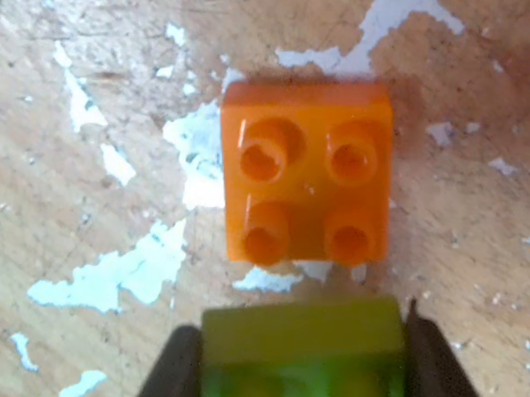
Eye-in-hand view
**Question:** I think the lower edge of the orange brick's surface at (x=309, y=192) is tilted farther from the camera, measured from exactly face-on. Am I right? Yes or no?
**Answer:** Yes

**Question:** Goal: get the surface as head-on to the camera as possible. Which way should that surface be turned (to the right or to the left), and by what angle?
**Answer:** 0°

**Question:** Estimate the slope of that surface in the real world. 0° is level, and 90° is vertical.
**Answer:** 4°

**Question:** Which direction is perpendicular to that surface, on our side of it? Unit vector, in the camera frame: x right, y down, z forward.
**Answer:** x=-0.07, y=0.48, z=-0.87

